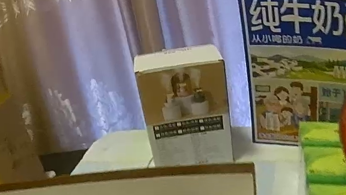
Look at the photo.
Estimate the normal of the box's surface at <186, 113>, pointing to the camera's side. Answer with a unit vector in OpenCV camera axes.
(0.05, 0.33, -0.94)
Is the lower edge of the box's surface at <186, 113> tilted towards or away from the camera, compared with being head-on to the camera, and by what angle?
22° away
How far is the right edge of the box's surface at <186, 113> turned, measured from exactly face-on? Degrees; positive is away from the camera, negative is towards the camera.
5
